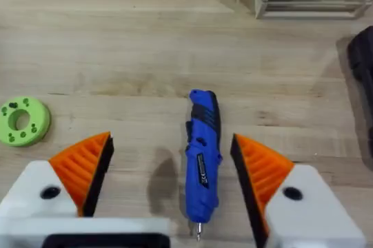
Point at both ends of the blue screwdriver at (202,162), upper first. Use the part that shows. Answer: (207,90) and (197,240)
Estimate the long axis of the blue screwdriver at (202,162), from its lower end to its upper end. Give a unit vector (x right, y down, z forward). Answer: [0.09, -0.94, 0.32]
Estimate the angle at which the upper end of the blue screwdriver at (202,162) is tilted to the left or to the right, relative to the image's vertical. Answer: 4° right.
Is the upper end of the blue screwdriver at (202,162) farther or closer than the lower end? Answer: Farther.
